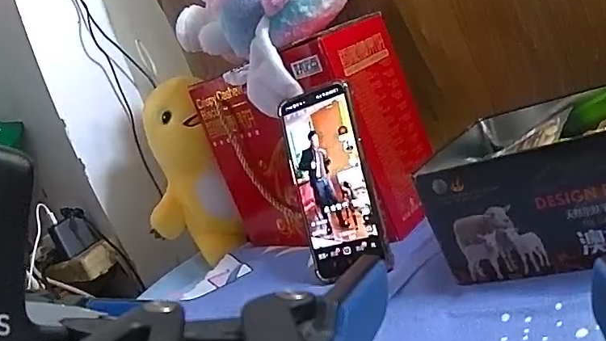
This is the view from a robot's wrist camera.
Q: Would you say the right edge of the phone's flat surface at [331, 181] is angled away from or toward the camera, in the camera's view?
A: toward
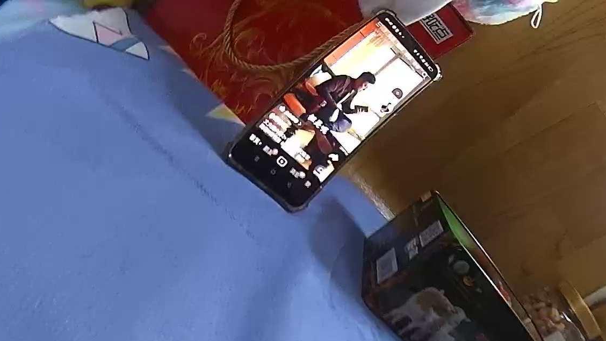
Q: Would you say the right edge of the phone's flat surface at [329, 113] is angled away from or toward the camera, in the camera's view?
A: away
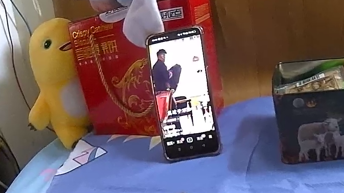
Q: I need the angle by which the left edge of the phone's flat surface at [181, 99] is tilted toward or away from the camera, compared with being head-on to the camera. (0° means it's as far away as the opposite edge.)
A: away by 12 degrees
